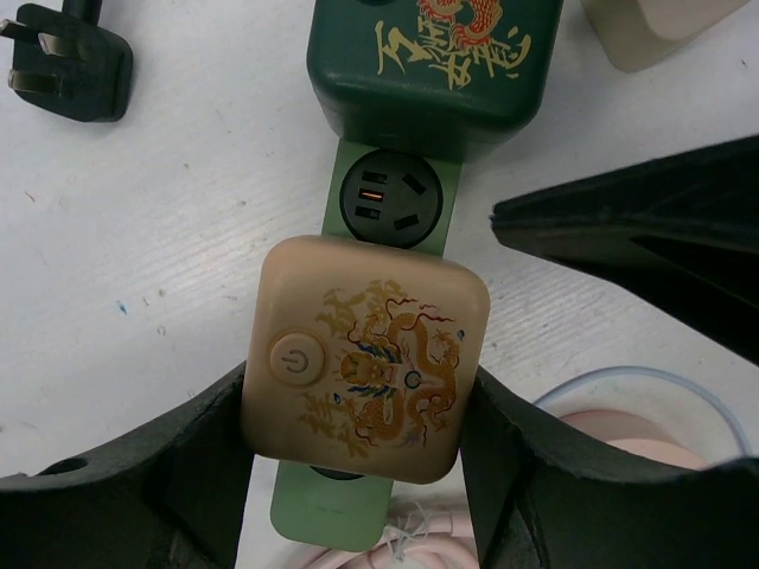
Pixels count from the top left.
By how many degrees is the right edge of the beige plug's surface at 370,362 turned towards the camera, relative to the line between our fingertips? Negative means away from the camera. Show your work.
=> Normal (right, down, forward): [0.01, 0.03, -1.00]
Line between the fingertips: [1.00, 0.00, 0.00]
Result: -1
